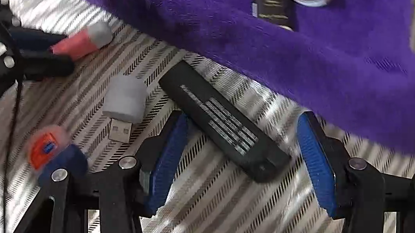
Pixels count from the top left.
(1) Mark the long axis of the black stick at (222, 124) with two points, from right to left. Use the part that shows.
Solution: (280, 174) and (168, 71)
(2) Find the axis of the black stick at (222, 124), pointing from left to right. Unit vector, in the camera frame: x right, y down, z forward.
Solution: (0.69, 0.67, -0.28)
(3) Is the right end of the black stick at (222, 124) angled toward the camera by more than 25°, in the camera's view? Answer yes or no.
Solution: no
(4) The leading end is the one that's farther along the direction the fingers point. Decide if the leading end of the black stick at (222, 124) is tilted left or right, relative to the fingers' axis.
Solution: left
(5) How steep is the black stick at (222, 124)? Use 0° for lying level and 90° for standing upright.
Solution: 1°
